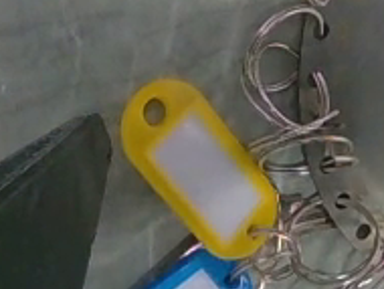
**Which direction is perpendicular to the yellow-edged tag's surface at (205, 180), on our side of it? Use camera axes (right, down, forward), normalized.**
[0.37, 0.21, -0.90]

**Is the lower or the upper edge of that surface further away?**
Lower.

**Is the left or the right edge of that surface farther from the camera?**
Right.

